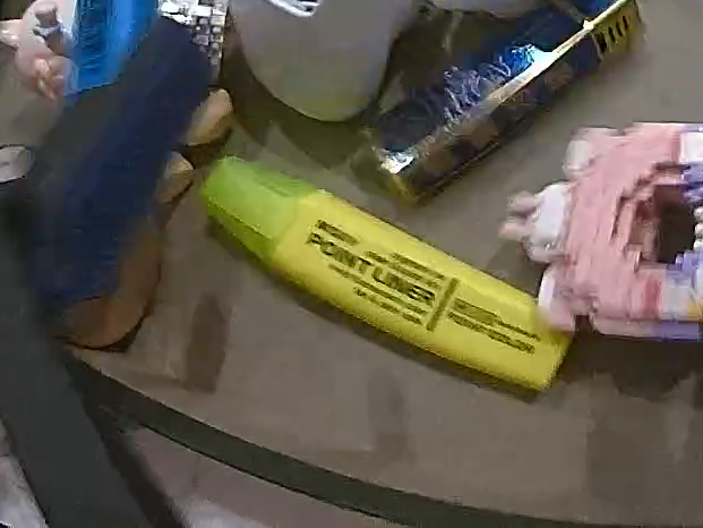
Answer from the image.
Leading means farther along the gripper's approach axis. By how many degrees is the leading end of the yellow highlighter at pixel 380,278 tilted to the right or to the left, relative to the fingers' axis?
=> 63° left
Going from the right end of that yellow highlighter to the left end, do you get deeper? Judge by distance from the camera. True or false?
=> True
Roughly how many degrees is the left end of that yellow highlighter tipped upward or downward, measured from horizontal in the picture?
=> 28° up
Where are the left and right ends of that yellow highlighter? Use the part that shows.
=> 208,172 and 563,363
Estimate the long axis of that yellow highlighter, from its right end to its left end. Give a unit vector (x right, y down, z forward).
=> [-0.82, -0.49, 0.30]
